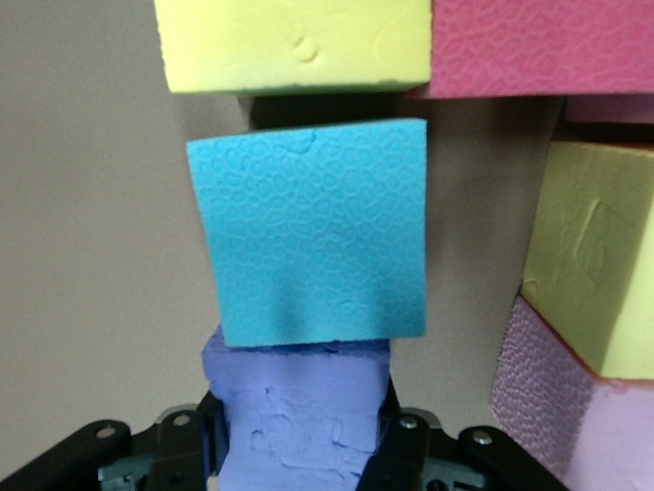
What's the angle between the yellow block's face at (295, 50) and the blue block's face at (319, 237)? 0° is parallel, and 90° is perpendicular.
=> 1 degree
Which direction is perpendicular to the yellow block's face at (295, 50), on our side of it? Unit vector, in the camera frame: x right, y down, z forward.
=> x=-0.05, y=0.32, z=-0.95
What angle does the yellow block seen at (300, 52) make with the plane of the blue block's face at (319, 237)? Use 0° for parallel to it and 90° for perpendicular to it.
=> 0 degrees
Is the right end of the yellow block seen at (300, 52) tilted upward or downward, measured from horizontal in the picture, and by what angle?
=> 1 degree upward
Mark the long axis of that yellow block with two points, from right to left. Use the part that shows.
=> (432, 51) and (162, 54)
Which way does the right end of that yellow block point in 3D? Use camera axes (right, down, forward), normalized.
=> x=1.00, y=0.01, z=-0.05
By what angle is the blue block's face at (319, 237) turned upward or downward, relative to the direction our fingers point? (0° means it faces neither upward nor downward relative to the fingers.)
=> 15 degrees downward
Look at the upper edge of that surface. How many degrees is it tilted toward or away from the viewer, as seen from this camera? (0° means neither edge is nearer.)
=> 19 degrees toward the viewer
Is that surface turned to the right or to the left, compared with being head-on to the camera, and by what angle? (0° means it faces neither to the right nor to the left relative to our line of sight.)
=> 4 degrees to the left
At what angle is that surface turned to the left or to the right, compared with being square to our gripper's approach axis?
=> 2 degrees to the left
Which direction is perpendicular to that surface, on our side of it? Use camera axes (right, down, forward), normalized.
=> x=-0.05, y=0.34, z=-0.94
